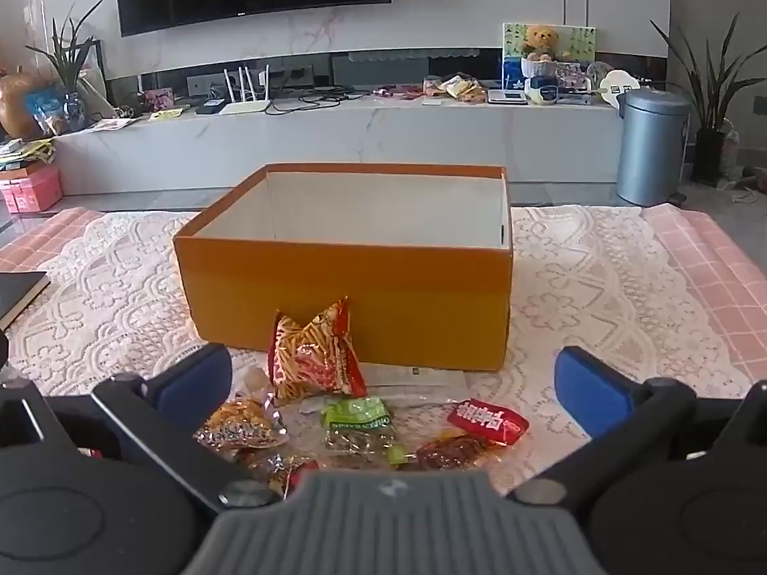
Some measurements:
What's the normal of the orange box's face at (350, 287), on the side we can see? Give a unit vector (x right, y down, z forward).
[-0.20, 0.53, -0.83]
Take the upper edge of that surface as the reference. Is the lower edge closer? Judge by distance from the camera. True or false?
false
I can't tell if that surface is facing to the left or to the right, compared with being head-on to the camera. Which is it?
left
